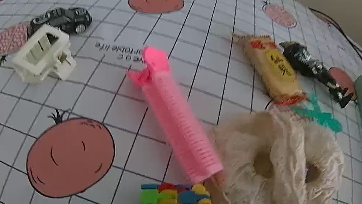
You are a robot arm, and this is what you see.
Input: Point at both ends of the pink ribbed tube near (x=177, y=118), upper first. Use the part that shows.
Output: (x=140, y=49) and (x=212, y=189)
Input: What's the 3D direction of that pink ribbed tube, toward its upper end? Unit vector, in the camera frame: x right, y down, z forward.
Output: x=-0.43, y=-0.80, z=0.42
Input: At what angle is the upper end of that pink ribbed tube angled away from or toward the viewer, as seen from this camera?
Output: away by 25°
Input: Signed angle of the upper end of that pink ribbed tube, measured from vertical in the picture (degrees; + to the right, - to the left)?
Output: -27
